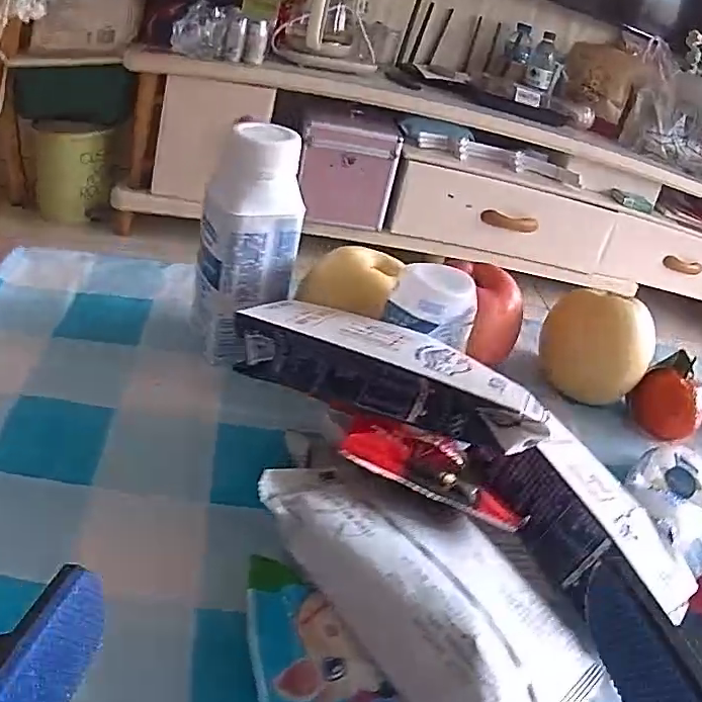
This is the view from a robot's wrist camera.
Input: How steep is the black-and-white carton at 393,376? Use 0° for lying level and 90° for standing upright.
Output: 5°
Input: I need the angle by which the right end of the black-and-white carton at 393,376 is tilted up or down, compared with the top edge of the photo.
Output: 17° down
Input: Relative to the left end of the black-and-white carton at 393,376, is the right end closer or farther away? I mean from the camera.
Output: closer
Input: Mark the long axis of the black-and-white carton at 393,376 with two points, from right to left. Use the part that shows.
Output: 557,428 and 229,325
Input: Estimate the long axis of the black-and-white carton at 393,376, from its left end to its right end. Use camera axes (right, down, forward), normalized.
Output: (0.93, 0.29, -0.24)
